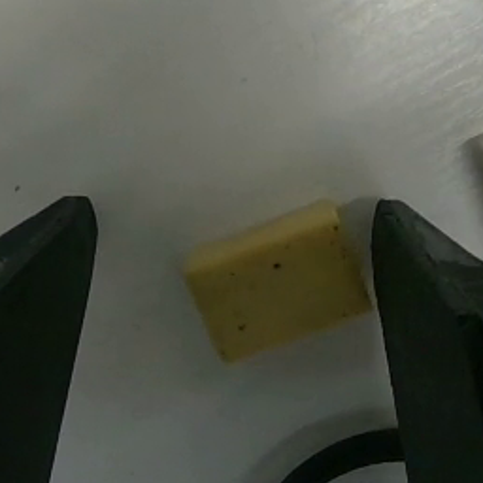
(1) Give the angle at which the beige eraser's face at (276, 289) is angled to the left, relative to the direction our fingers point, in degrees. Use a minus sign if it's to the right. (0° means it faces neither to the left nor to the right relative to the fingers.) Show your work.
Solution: Normal (right, down, forward): x=-0.02, y=0.39, z=-0.92
Fingers: x=0.01, y=-0.86, z=0.51
Result: -1
